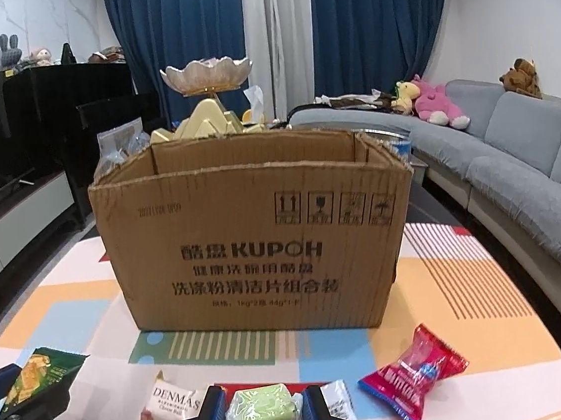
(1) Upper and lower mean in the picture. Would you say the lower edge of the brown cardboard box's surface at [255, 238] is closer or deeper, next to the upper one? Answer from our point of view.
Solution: deeper
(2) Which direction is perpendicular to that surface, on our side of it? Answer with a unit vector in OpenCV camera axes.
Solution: [0.00, 0.42, -0.91]
